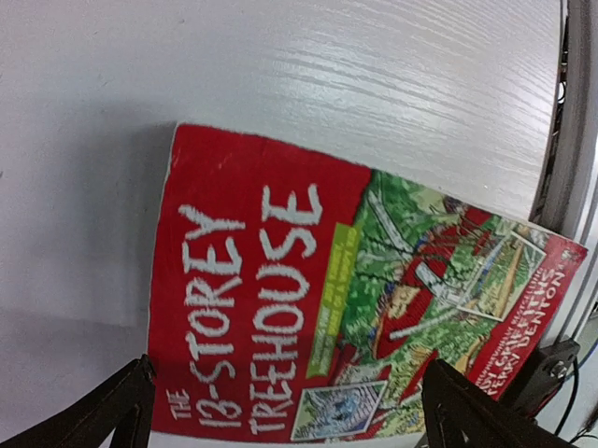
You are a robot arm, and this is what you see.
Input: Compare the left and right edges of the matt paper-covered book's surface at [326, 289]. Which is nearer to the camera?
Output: the left edge
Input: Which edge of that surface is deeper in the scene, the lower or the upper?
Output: the lower edge
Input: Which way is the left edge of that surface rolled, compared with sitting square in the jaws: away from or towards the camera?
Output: towards the camera
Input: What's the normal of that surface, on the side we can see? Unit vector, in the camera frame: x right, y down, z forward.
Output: (0.20, 0.37, -0.91)
